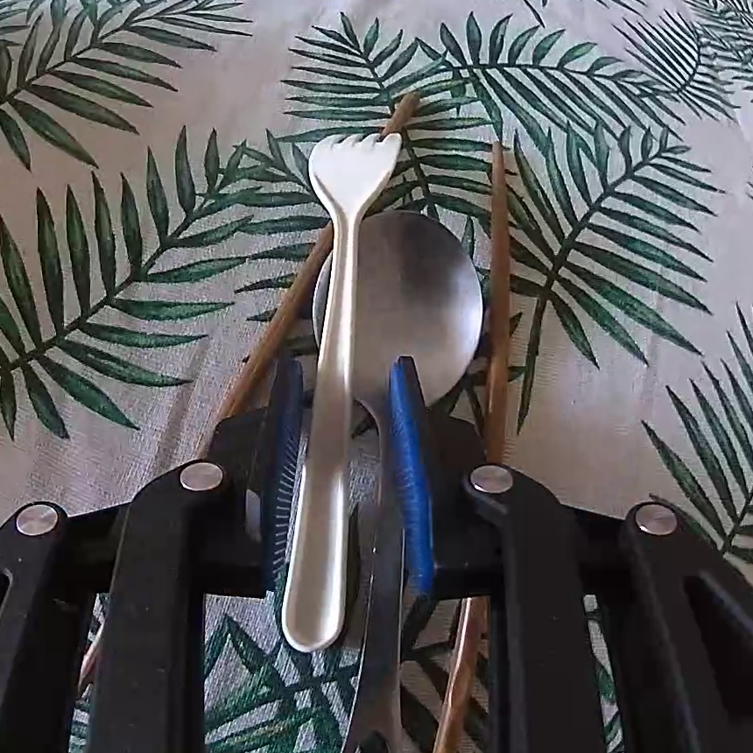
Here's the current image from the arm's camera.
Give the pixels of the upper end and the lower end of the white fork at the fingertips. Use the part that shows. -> x=354, y=130 and x=311, y=651
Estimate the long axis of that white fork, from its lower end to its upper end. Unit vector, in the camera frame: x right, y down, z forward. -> [0.06, -0.99, 0.16]
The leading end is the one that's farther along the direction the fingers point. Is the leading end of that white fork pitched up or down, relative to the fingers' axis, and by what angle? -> 52 deg up
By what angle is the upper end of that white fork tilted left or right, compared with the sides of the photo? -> 5 deg right
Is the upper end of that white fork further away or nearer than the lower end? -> further away
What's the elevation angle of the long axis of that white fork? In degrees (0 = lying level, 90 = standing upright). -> 9 deg
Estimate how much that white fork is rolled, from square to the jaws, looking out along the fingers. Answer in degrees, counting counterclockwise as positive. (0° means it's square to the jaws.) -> -5
